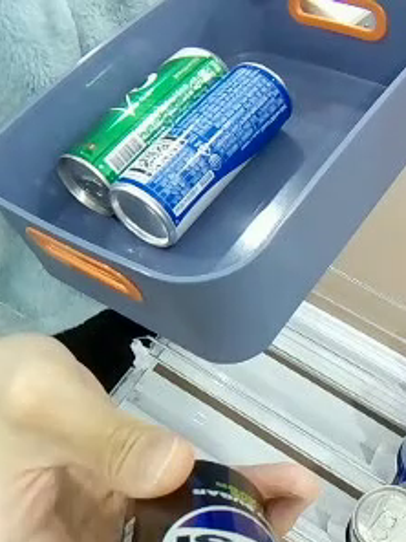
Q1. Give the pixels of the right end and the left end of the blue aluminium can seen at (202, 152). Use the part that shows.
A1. (280, 78) and (127, 227)

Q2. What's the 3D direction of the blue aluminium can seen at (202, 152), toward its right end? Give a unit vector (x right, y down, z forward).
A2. x=0.60, y=-0.69, z=0.40

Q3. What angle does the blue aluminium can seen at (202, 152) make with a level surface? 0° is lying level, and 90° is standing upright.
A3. 1 deg

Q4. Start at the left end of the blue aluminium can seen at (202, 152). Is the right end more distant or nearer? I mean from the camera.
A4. More distant

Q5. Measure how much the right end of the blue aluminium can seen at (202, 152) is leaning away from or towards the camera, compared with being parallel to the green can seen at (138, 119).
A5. 0 deg

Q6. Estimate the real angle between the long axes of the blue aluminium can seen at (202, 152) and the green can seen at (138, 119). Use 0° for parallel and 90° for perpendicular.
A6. 2 deg

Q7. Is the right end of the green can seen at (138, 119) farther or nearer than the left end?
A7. Farther

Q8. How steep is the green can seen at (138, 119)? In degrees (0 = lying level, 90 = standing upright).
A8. 1 deg

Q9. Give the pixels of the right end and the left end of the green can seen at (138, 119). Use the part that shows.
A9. (211, 51) and (68, 191)

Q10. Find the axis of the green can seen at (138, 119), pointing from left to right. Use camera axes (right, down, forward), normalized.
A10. x=0.57, y=-0.72, z=0.40

